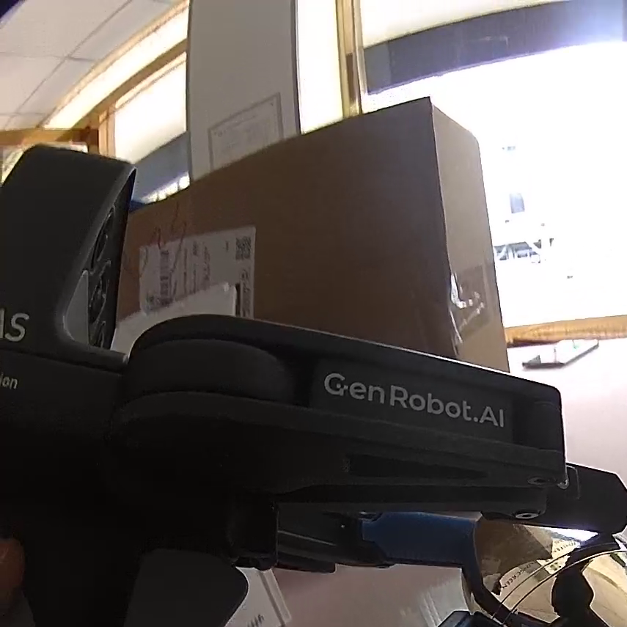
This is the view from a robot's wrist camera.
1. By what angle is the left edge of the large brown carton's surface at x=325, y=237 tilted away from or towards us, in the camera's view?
29 deg away
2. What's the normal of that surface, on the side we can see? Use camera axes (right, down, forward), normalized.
(-0.49, 0.09, -0.86)
